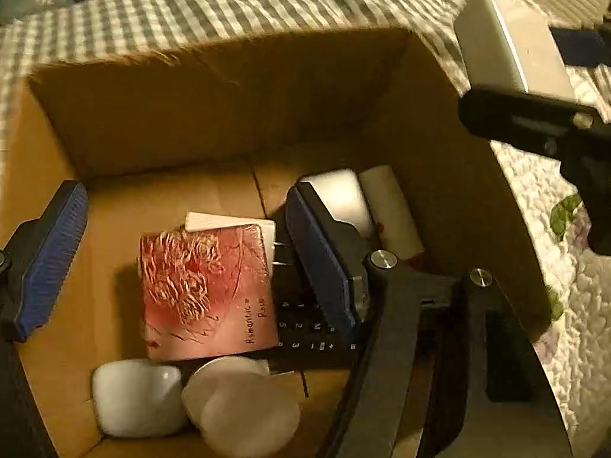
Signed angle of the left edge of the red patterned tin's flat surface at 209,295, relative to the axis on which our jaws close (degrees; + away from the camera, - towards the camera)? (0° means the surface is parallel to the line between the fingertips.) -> 6
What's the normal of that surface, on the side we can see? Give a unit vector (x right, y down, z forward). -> (0.22, -0.17, -0.96)
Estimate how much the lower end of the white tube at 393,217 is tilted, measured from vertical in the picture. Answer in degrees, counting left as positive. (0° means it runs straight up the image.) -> -24
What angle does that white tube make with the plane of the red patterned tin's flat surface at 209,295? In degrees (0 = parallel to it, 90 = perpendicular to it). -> 8 degrees
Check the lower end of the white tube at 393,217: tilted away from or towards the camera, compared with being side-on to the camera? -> Towards the camera
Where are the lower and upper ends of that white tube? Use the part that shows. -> 414,268 and 370,167
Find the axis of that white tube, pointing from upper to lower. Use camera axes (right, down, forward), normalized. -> (0.35, 0.91, -0.23)
